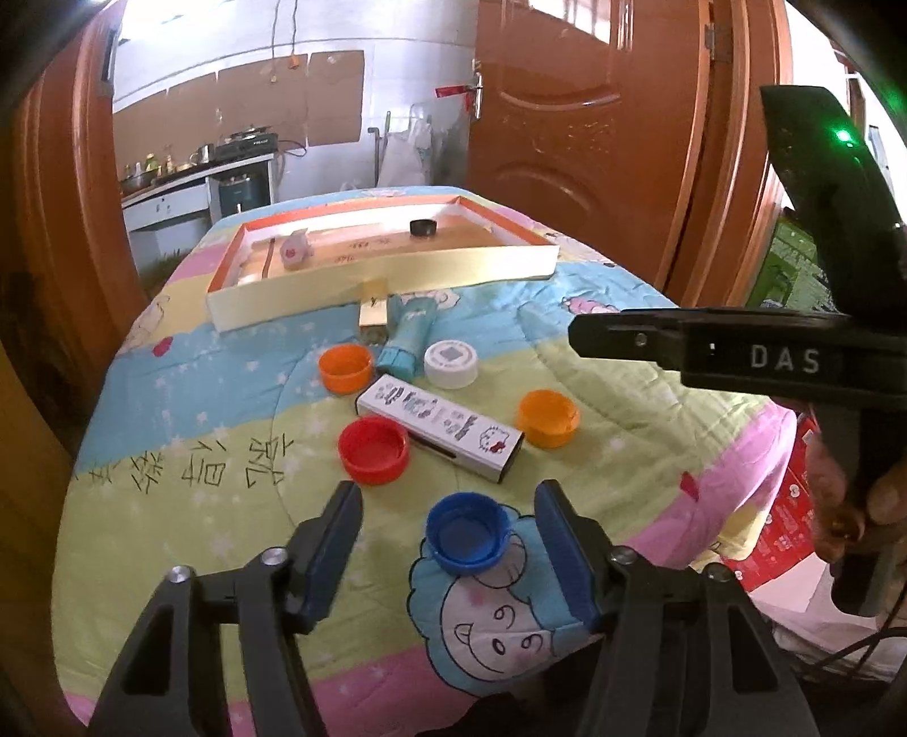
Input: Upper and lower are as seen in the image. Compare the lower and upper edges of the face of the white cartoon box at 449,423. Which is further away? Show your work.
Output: Normal (right, down, forward): [0.07, -0.78, -0.62]
Result: Upper
